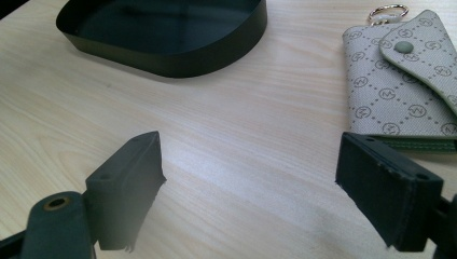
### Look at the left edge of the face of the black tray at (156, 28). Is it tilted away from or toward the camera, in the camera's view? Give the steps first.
Normal (right, down, forward): (-0.24, -0.53, -0.82)
Result: away

